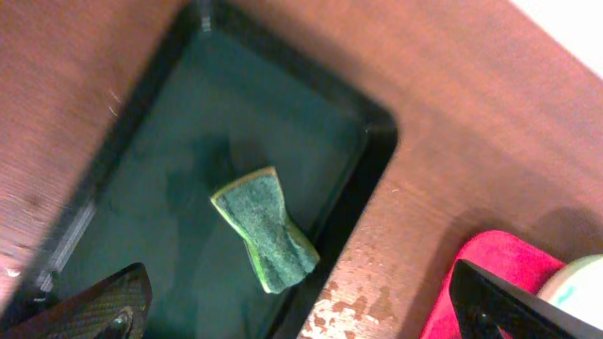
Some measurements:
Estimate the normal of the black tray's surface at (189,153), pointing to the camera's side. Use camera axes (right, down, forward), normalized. (0.27, 0.07, -0.96)
